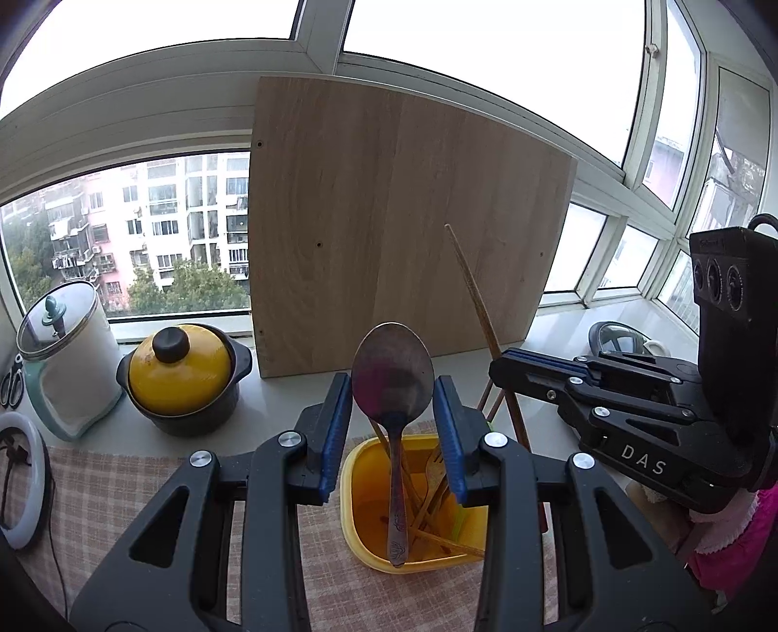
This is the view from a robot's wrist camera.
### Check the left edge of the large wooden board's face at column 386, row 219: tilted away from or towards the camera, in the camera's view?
towards

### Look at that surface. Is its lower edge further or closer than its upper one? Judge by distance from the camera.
further

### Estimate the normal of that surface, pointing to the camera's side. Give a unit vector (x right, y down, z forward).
x=0.37, y=0.50, z=-0.78

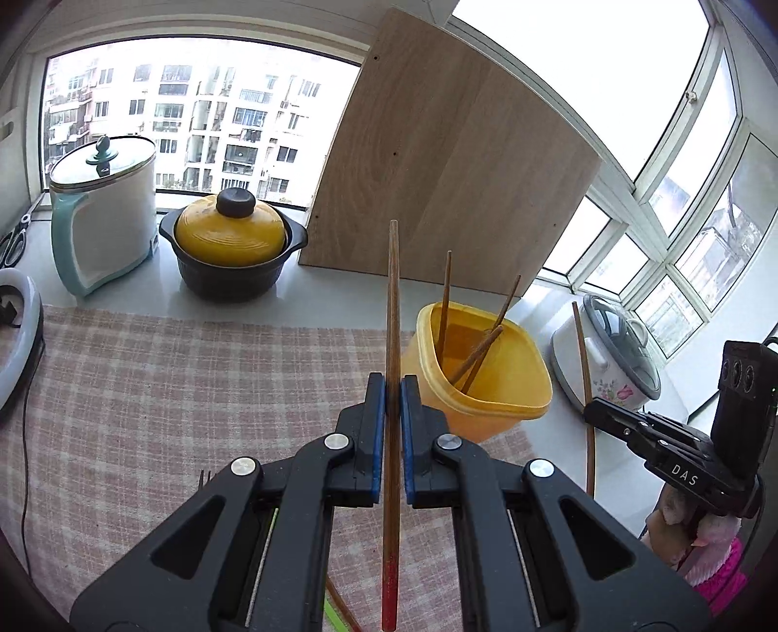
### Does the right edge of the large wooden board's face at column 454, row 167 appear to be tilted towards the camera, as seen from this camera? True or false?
false

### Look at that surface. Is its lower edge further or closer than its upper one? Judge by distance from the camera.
further

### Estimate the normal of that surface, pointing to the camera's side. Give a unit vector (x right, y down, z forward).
x=0.32, y=0.67, z=-0.67

